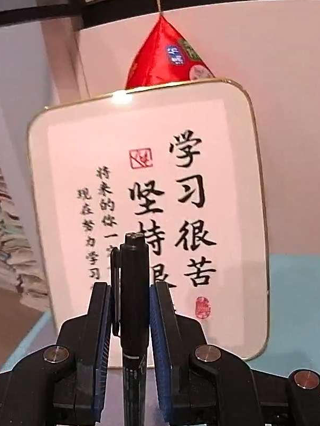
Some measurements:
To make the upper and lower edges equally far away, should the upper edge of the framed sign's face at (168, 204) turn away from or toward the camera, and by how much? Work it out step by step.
Normal (right, down, forward): (-0.09, 0.10, -0.99)
Result: Turn it 4 deg away from the camera.

